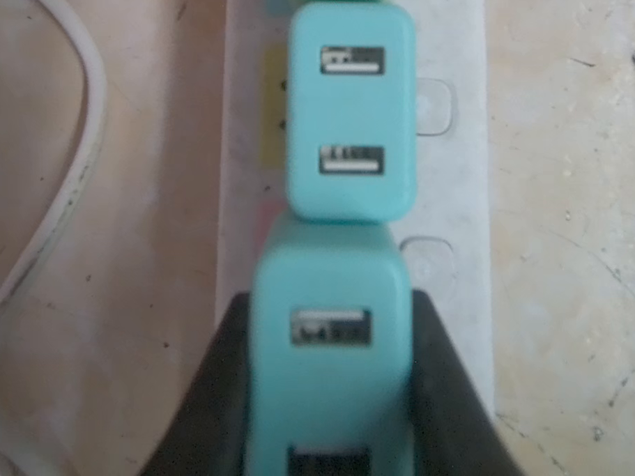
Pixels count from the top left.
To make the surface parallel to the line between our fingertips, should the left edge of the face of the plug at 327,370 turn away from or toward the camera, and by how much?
Turn it toward the camera by 1 degree
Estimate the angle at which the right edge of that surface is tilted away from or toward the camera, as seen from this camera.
Toward the camera by 1 degree
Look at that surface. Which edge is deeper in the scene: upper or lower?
The lower edge
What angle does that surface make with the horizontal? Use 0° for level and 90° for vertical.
2 degrees
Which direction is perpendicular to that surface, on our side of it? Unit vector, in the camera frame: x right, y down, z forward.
(-0.04, 0.25, -0.97)
